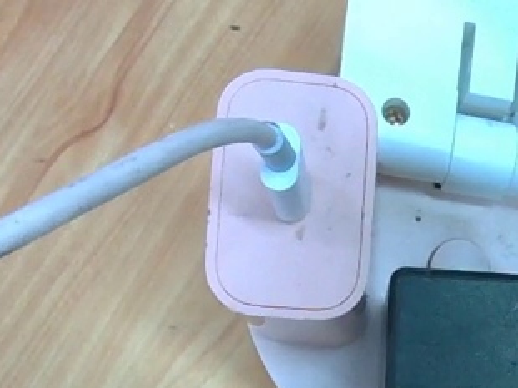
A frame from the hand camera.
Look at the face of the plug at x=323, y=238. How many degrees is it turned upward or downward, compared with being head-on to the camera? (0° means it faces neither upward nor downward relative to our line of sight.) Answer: 14 degrees up
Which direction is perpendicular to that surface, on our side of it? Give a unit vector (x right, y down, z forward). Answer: x=-0.11, y=-0.29, z=-0.95
